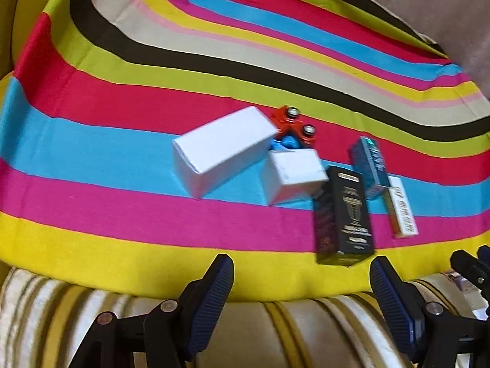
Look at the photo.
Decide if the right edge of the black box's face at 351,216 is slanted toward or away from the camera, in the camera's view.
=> away
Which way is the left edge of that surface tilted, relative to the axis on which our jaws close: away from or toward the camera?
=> toward
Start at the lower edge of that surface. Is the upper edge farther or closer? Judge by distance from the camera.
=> farther
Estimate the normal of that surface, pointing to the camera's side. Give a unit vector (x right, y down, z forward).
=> [0.23, -0.48, -0.84]
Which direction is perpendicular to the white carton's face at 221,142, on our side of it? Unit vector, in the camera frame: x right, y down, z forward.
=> [0.25, -0.46, -0.85]
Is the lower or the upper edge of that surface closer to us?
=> lower
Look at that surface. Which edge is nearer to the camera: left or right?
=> left
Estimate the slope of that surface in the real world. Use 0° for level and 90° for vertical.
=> 2 degrees
